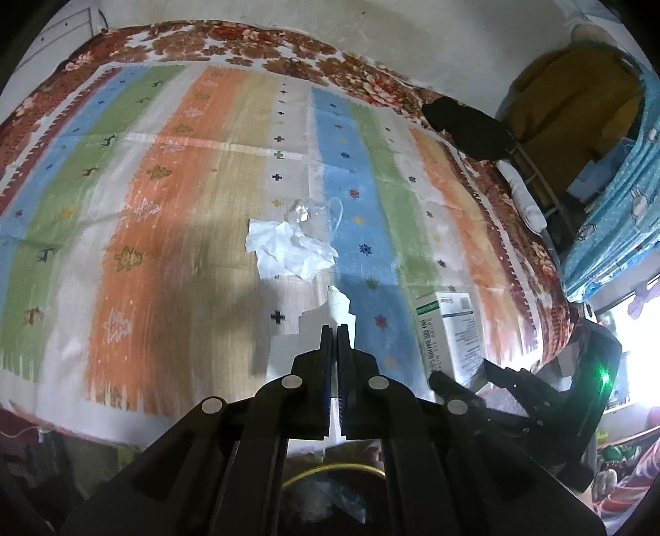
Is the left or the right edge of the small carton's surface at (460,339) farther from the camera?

The right edge

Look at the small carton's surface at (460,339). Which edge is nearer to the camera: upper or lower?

The lower edge

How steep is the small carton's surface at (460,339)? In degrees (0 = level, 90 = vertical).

11°

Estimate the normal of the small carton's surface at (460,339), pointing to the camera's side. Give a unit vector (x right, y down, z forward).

x=0.56, y=-0.37, z=-0.75

